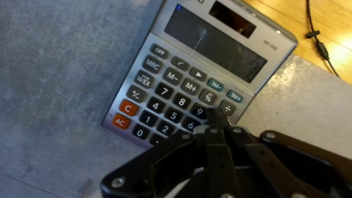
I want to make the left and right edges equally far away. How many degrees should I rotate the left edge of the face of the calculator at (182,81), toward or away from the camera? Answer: Turn it away from the camera by 2°.
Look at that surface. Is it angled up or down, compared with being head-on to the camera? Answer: Down.
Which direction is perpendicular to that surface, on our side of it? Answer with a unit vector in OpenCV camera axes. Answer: x=0.01, y=0.22, z=-0.97
